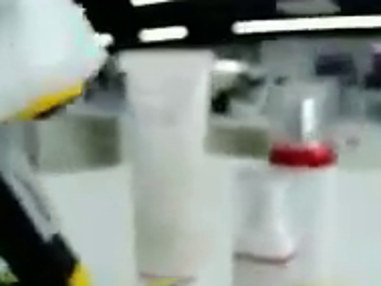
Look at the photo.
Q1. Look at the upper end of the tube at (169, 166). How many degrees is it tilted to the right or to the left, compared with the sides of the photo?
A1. to the left by 1 deg

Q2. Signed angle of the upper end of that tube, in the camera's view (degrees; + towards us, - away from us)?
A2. 10

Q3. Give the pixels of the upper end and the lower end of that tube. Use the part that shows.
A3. (168, 51) and (173, 281)

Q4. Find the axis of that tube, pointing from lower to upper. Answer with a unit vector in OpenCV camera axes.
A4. [-0.01, -0.99, -0.10]

